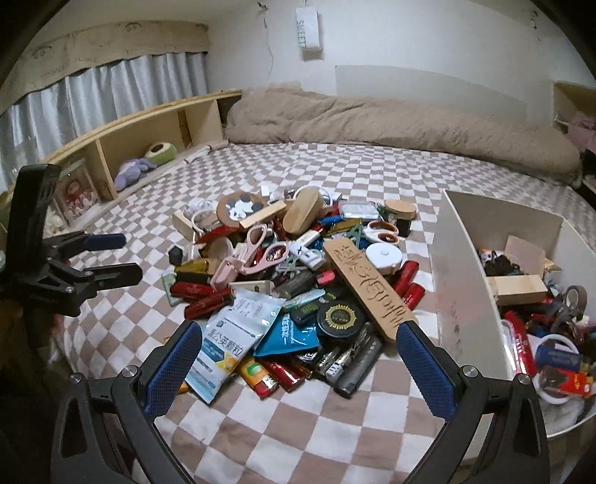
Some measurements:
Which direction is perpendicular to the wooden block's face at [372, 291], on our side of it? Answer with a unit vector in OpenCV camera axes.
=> x=-0.04, y=-0.79, z=-0.61
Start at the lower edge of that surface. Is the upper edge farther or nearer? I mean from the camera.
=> farther
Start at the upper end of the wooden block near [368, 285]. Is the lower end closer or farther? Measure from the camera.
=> closer
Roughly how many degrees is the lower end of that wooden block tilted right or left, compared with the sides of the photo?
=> 38 degrees right
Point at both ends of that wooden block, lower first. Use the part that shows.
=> [405, 333] and [330, 238]
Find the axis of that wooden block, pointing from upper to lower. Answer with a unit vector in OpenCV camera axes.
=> x=0.37, y=0.56, z=-0.74
